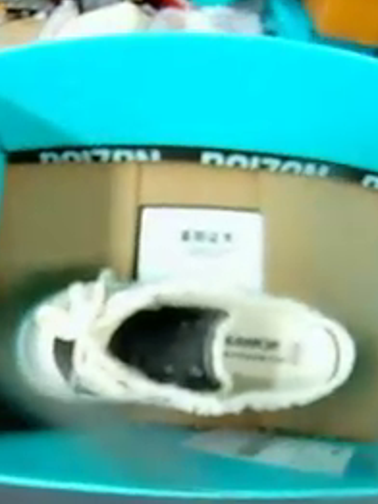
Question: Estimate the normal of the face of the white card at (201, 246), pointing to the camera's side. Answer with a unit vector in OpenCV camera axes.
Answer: x=-0.01, y=-0.29, z=-0.96

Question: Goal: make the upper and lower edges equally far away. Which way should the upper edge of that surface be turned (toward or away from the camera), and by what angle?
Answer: turn it 18 deg toward the camera

